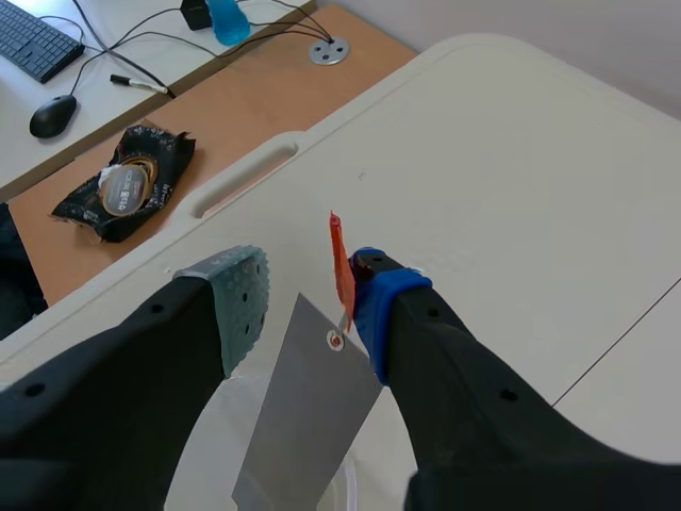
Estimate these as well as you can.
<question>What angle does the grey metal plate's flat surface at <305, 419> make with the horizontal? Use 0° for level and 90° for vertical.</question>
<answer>50 deg</answer>
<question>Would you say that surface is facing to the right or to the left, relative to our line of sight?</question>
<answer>to the left</answer>
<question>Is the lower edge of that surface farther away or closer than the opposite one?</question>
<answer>farther away</answer>
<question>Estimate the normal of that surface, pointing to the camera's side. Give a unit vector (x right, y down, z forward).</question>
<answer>[-0.60, 0.25, -0.76]</answer>
